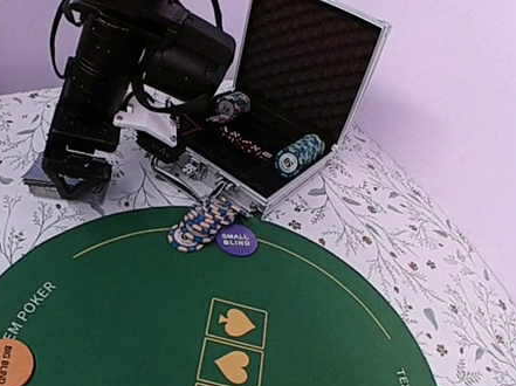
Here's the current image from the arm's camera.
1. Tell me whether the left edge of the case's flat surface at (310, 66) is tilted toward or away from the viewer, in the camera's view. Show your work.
Normal (right, down, forward): [-0.58, 0.46, -0.67]
Result: Away from the viewer
